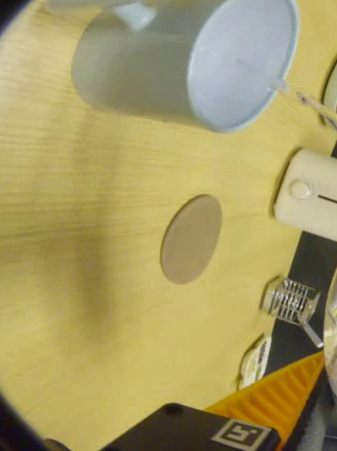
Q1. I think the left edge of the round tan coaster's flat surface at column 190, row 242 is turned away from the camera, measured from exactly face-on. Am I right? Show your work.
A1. Normal (right, down, forward): (0.71, 0.32, -0.63)
Result: no

